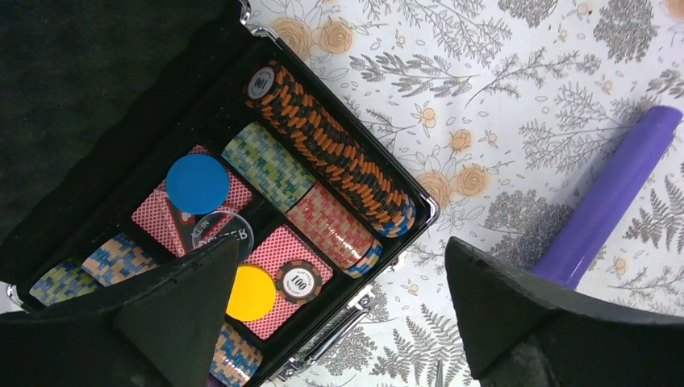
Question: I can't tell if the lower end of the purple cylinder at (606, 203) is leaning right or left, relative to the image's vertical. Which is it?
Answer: Left

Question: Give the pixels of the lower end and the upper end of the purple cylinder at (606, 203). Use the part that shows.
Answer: (552, 284) and (671, 107)

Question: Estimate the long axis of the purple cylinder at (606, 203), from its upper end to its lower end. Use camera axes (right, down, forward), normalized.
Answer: (-0.53, 0.85, 0.05)

